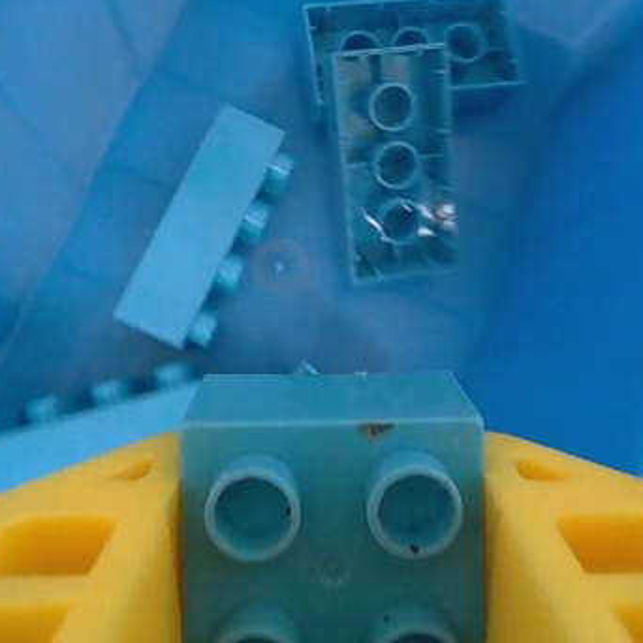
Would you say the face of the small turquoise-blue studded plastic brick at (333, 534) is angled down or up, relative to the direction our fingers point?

Up.

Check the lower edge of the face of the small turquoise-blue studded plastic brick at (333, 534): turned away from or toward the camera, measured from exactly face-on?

Away from the camera.

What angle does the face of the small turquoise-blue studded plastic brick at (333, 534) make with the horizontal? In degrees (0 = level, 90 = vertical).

15 degrees.

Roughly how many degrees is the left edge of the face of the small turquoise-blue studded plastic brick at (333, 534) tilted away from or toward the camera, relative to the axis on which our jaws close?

Toward the camera by 1 degree.

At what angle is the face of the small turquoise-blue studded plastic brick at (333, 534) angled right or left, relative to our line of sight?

Right by 1 degree.

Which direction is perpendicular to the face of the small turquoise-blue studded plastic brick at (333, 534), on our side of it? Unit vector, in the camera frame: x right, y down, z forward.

x=0.00, y=0.19, z=-0.98

